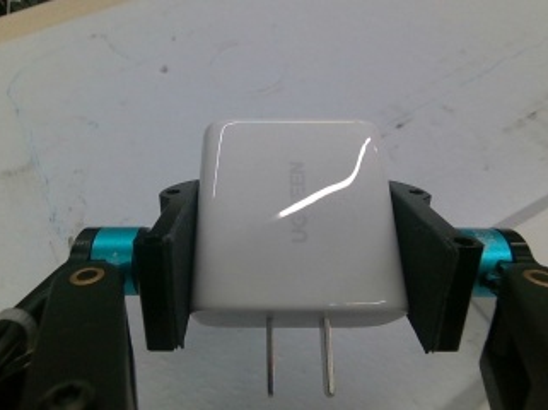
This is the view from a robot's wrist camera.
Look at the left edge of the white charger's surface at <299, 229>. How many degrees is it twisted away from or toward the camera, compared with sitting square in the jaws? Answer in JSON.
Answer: {"direction": "away", "degrees": 2}
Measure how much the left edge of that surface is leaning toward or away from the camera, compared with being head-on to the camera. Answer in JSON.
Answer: {"direction": "toward", "degrees": 4}
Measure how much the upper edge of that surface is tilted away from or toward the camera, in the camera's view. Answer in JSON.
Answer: {"direction": "away", "degrees": 22}
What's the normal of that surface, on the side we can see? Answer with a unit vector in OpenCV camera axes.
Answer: (0.00, -0.43, -0.90)
